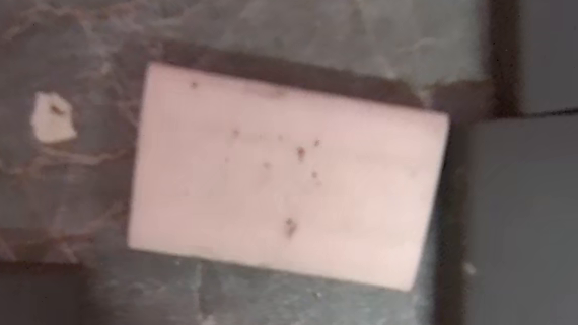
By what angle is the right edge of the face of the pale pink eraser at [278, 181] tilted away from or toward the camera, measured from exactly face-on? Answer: away by 6°
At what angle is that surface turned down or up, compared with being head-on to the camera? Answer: down by 3°
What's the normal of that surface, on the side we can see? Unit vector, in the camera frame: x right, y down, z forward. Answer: [0.12, 0.03, -0.99]
